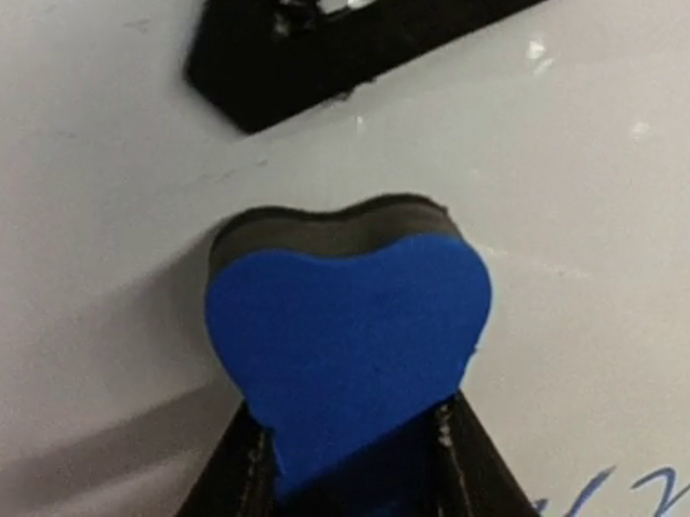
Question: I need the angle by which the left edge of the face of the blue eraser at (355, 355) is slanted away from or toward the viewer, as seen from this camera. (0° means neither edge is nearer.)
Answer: 9° toward

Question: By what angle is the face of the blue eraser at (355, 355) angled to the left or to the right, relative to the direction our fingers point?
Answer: 8° right

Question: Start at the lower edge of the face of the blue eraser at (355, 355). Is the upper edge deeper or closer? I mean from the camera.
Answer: closer

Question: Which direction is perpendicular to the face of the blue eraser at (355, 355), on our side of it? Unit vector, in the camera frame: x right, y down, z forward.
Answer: x=0.12, y=0.36, z=-0.92

